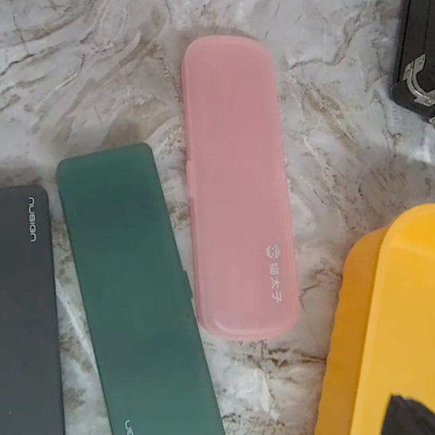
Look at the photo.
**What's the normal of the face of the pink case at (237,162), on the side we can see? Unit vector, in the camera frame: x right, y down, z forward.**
(0.24, -0.08, -0.97)

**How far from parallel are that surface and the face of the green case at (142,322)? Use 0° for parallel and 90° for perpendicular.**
7°.

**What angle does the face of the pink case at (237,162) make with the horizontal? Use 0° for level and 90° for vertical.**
6°.

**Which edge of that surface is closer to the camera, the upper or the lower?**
The lower edge.

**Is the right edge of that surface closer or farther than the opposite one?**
Farther.

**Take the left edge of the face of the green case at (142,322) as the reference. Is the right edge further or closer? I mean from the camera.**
Further.

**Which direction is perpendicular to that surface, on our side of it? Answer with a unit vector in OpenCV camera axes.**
(0.33, -0.15, -0.93)

